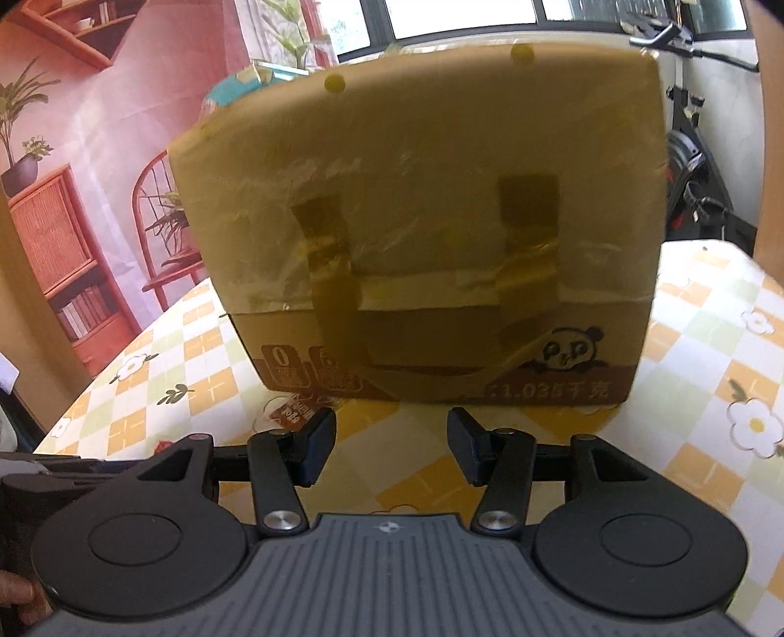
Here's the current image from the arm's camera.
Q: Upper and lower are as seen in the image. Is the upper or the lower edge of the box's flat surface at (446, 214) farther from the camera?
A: lower
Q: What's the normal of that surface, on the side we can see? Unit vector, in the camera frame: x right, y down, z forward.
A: (-0.26, 0.55, -0.79)
